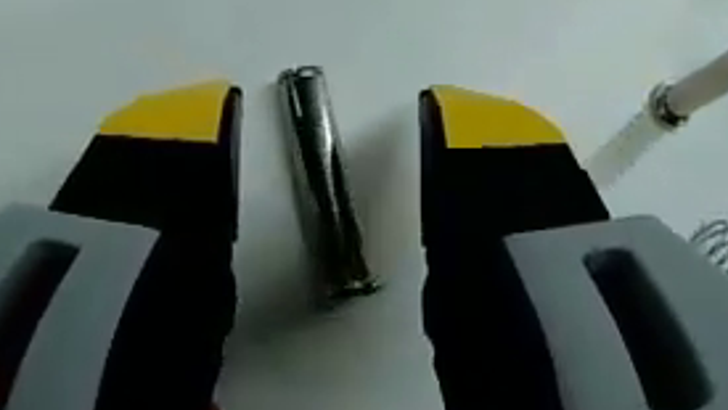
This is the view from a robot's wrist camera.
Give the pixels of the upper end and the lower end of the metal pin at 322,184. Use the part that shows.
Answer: 299,67 and 348,299
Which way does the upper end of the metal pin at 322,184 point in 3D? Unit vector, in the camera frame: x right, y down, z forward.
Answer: x=-0.21, y=-0.98, z=0.00
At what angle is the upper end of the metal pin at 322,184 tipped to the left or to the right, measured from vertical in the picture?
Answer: 12 deg to the left
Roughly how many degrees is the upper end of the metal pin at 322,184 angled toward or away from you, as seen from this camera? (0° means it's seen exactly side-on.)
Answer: 3 deg away from me
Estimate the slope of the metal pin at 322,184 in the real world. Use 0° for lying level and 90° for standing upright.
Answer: 2 deg
